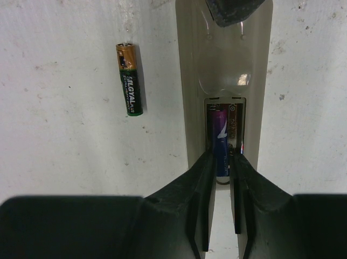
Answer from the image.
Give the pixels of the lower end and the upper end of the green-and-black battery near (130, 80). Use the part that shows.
(135, 116) and (125, 43)
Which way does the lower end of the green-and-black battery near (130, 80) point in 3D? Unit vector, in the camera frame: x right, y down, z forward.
[0.05, 0.88, 0.47]
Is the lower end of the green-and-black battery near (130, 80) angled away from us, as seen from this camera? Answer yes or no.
yes
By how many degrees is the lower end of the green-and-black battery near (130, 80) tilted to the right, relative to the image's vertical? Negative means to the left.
8
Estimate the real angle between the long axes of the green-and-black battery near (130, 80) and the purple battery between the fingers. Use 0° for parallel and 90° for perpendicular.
6°
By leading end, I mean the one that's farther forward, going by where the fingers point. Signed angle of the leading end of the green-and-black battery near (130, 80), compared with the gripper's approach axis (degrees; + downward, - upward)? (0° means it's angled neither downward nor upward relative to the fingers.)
-68
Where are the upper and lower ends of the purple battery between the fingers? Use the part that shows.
(219, 110) and (222, 176)
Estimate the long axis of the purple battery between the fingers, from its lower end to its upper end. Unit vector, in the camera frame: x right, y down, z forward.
[-0.13, -0.90, -0.41]
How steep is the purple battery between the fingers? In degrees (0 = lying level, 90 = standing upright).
4°
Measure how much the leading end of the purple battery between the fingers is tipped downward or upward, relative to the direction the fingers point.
66° upward
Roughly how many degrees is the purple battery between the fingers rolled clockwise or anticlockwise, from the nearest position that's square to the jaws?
3° anticlockwise
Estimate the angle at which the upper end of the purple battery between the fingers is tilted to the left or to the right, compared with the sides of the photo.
3° to the left
